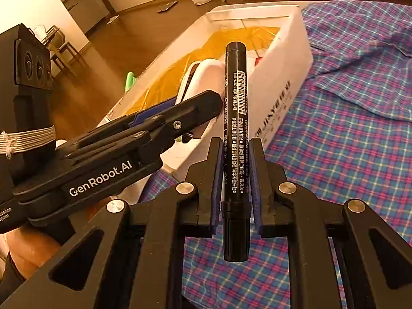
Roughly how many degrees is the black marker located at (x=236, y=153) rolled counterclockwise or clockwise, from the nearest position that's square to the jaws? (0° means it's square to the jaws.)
0 degrees
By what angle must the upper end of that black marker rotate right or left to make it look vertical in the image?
0 degrees
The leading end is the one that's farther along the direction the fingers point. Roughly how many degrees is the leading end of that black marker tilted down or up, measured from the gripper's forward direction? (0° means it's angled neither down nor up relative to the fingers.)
47 degrees up
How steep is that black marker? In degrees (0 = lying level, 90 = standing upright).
18 degrees
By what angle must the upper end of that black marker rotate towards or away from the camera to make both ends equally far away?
turn it 15 degrees towards the camera
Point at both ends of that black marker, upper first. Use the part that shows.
(x=235, y=41) and (x=236, y=262)
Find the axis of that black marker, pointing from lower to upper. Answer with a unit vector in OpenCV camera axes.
x=0.04, y=-0.98, z=0.19
